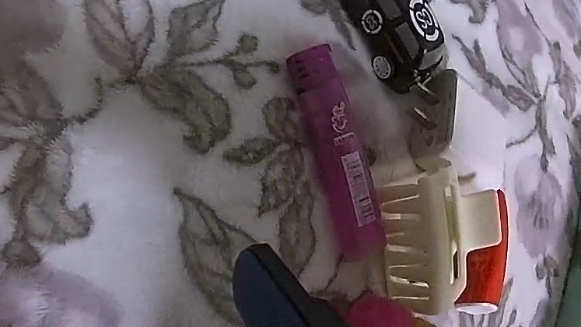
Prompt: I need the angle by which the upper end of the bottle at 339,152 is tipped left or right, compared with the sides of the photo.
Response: Left by 16°.

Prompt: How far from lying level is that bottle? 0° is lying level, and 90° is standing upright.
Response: 1°.

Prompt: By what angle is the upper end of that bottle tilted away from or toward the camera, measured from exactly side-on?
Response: Toward the camera by 1°.

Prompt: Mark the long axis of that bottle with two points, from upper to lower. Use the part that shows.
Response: 305,49 and 364,257

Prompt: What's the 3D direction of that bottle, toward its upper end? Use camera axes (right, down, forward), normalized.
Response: x=-0.29, y=-0.96, z=-0.01

